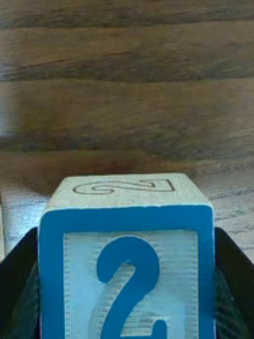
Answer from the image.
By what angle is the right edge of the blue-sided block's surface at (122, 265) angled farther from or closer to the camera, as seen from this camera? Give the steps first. Normal (right, down, forward): x=0.05, y=0.18, z=-0.98
Result: Farther by 3 deg.
